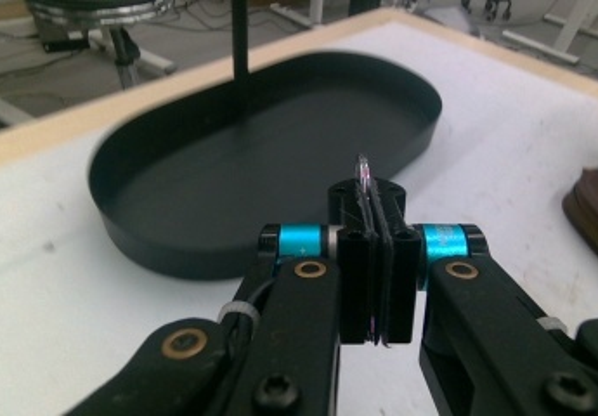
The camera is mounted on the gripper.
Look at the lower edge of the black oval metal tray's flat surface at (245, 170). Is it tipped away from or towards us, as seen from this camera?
Towards us.
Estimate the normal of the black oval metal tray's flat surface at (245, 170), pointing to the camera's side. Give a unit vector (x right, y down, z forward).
x=0.06, y=-0.70, z=-0.71
